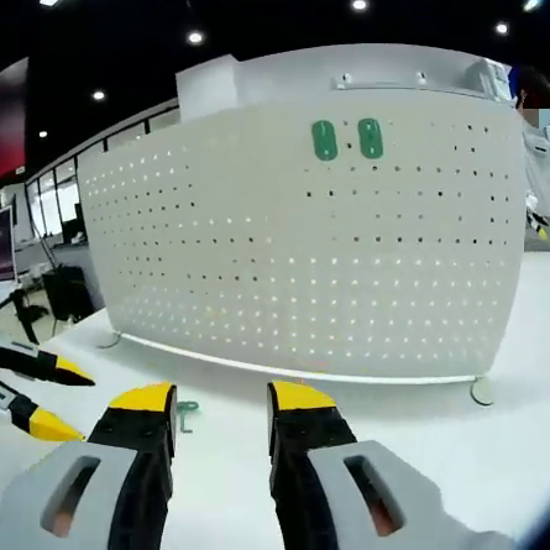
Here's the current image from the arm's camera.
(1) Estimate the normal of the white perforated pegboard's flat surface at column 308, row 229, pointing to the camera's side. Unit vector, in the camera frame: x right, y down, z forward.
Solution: [-0.28, 0.34, -0.90]
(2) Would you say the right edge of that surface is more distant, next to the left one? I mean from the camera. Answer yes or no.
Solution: No.
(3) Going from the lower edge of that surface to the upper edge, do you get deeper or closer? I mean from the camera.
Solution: Closer.
